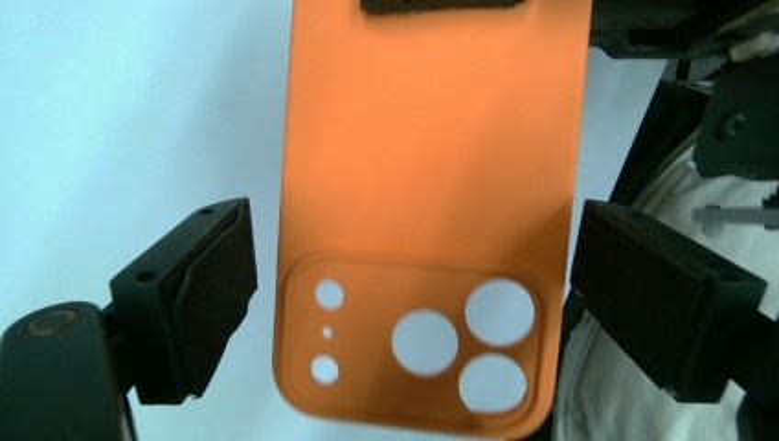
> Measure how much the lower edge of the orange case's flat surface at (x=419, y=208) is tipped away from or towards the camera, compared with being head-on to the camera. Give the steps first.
Normal (right, down, forward): [-0.09, 0.05, -1.00]
Result: 1 degree away
